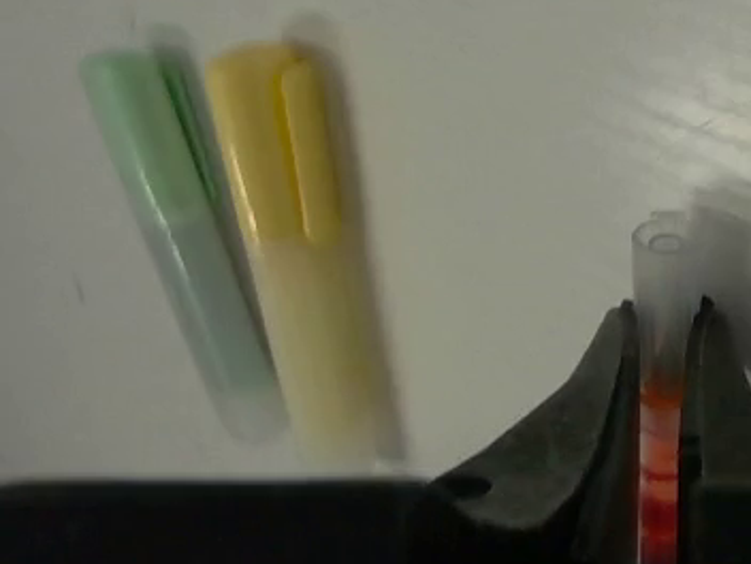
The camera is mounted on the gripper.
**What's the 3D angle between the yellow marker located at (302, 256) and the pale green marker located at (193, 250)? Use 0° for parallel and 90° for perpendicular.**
7 degrees.

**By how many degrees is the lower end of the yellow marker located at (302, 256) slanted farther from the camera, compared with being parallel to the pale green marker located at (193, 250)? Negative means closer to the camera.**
7

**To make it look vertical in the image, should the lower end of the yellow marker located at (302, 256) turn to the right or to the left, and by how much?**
Turn it left by 14 degrees.

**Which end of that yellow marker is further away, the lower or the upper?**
Lower.

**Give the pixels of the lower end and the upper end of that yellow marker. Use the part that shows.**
(353, 461) and (251, 45)

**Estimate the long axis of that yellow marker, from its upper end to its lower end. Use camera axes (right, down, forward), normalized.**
x=0.17, y=0.84, z=0.51

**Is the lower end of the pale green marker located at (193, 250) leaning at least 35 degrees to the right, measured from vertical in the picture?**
No.

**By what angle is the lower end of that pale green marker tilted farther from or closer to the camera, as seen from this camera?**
Farther by 20 degrees.

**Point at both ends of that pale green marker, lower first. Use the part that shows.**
(258, 439) and (125, 49)

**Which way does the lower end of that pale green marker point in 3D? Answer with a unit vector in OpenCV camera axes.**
x=0.22, y=0.89, z=0.41

